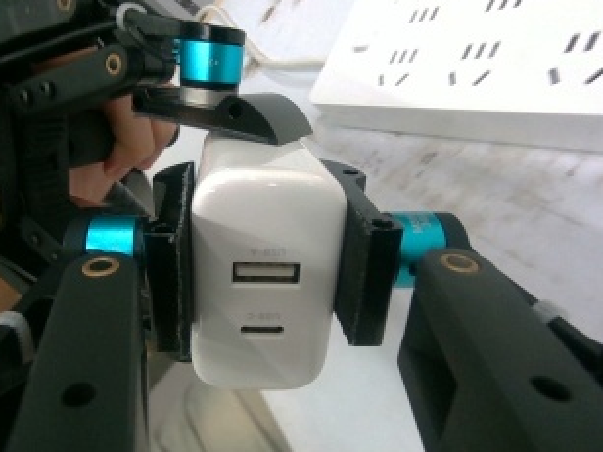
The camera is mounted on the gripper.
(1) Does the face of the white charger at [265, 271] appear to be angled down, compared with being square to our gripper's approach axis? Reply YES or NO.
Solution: YES
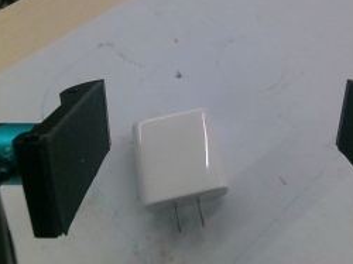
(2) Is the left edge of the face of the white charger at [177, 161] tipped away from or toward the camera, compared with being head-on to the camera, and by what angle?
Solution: away by 6°
